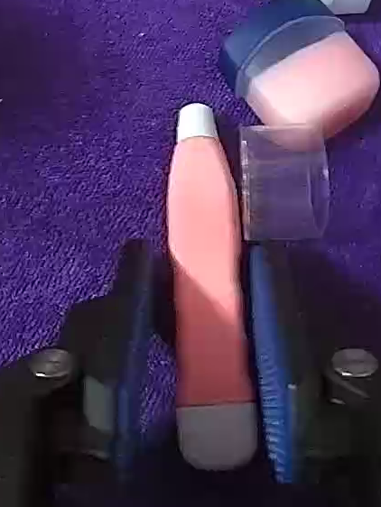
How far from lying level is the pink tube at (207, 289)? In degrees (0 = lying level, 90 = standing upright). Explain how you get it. Ends: upper (195, 105); lower (220, 470)
Axis, lower to upper (right, down, forward): (-0.05, -0.93, 0.37)
Up: (-0.03, -0.32, -0.95)
Result: 3 degrees.
